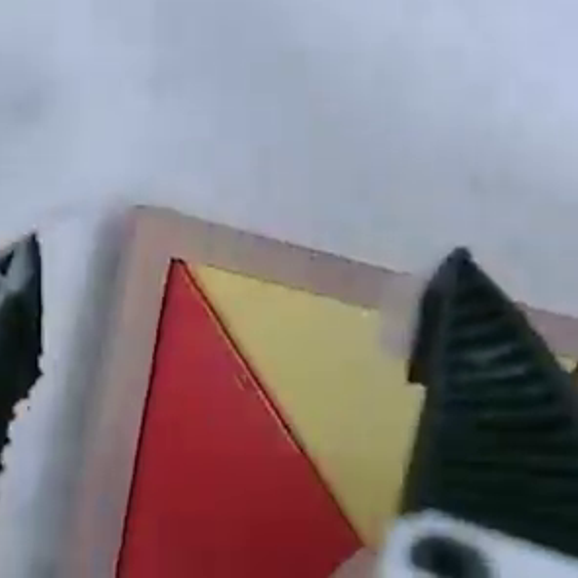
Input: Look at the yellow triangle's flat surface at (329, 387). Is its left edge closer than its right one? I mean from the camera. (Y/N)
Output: Y
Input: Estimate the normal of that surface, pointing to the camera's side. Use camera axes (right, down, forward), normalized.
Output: [0.40, -0.11, -0.91]
